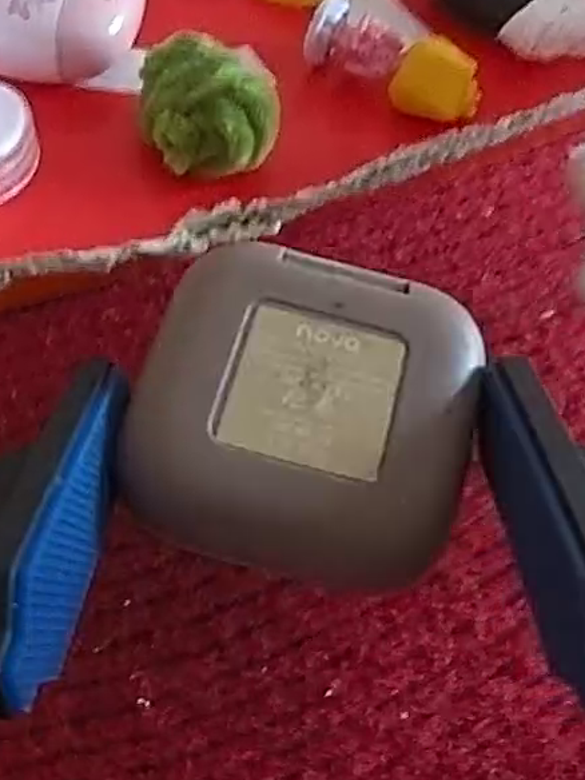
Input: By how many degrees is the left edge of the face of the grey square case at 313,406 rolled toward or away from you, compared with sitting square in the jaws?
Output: 5° toward me.
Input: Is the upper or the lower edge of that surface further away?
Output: The upper edge.
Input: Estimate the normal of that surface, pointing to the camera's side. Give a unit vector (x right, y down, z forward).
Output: (0.09, -0.40, -0.91)
